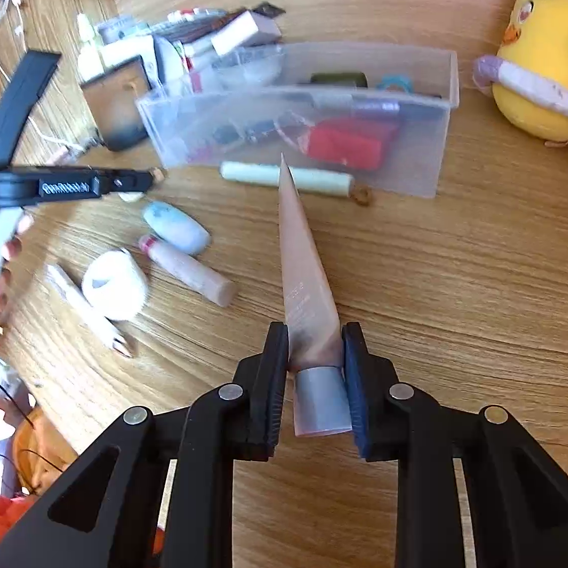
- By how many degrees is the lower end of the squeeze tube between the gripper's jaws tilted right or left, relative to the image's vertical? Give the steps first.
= Ends: lower [331, 434]; upper [284, 158]
Result: 10 deg right
